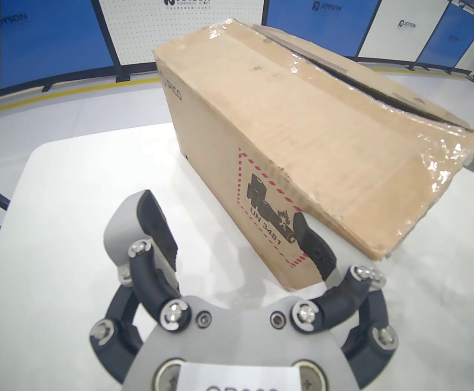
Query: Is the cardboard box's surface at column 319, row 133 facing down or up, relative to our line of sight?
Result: up
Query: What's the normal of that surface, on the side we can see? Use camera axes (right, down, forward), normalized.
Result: (-0.07, -0.45, -0.89)
